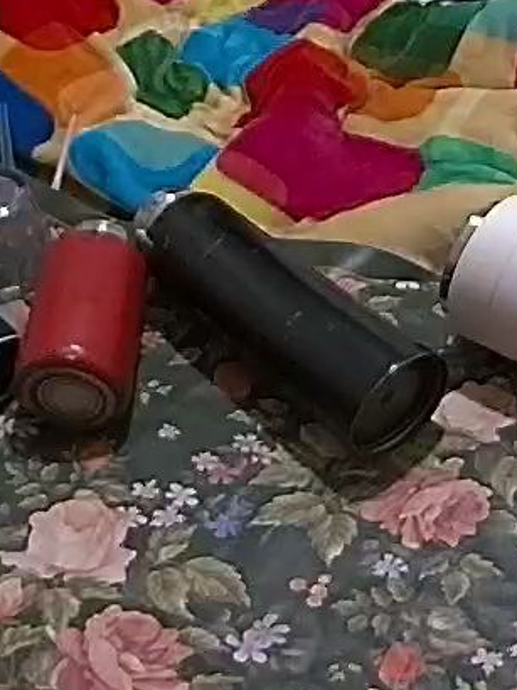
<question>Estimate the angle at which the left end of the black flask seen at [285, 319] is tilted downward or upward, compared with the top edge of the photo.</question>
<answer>40 degrees upward</answer>
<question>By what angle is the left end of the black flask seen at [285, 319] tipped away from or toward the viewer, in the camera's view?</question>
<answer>36 degrees away from the viewer</answer>
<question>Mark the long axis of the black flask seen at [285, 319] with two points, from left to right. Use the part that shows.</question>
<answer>[150, 201] and [425, 430]</answer>
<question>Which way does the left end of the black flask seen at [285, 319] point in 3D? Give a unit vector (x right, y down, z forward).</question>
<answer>[-0.60, -0.56, 0.58]</answer>
